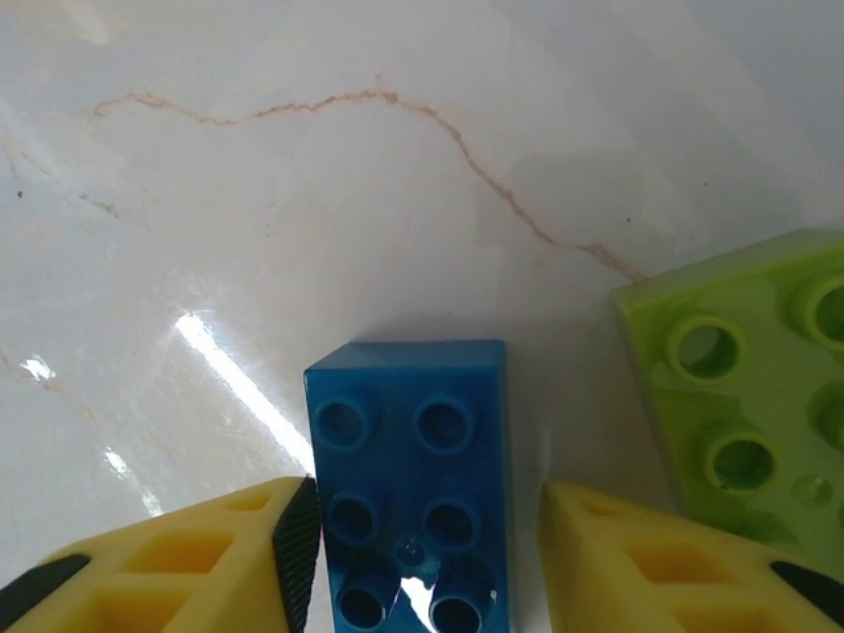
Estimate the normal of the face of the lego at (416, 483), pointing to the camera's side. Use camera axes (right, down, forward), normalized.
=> [-0.21, 0.15, -0.97]
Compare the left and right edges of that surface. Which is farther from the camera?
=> left
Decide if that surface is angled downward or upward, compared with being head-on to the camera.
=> down
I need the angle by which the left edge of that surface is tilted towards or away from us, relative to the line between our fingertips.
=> 12 degrees away
